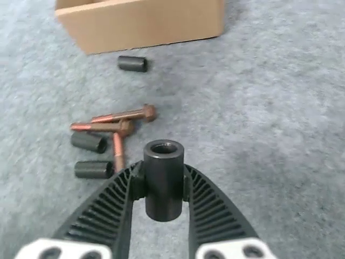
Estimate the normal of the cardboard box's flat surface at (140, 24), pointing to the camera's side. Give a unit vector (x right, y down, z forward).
x=0.00, y=0.91, z=-0.42
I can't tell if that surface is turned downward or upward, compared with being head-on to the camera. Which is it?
downward
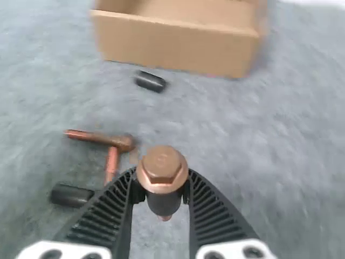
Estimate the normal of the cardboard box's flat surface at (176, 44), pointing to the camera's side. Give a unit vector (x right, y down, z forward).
x=-0.19, y=0.84, z=-0.51
